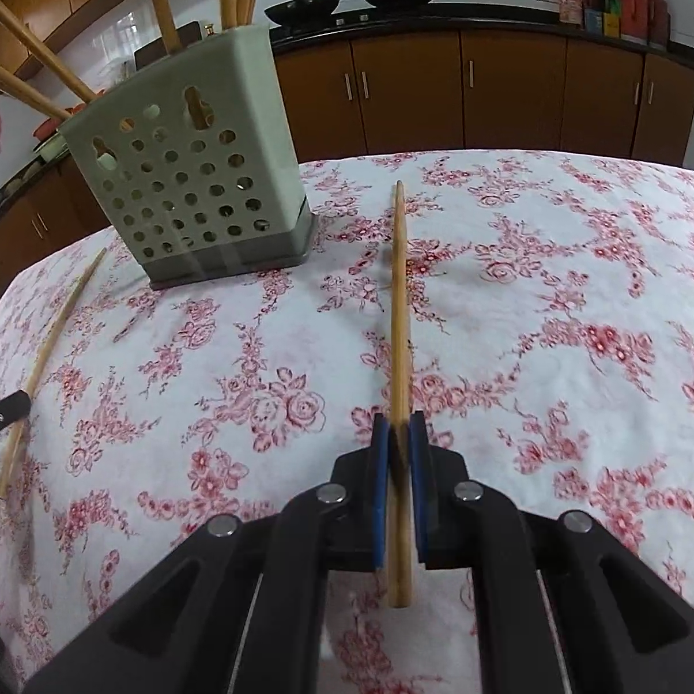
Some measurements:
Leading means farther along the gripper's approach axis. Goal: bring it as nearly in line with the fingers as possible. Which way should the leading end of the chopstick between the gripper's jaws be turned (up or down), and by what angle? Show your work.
Ends: upper <399, 181>; lower <401, 607>
Axis, lower to upper (right, down, forward): x=0.09, y=-0.79, z=0.61
Fingers: x=0.14, y=-0.28, z=0.95
Result: Turn it down by 35 degrees
